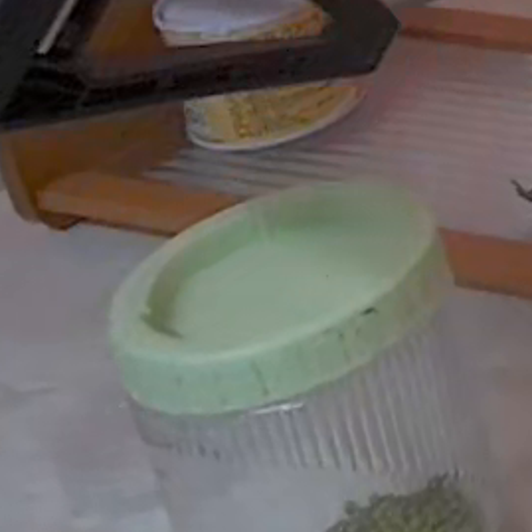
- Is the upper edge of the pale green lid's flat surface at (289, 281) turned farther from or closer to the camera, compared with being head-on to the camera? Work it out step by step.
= Normal (right, down, forward): x=-0.37, y=-0.76, z=-0.53
Result: Farther from the camera.
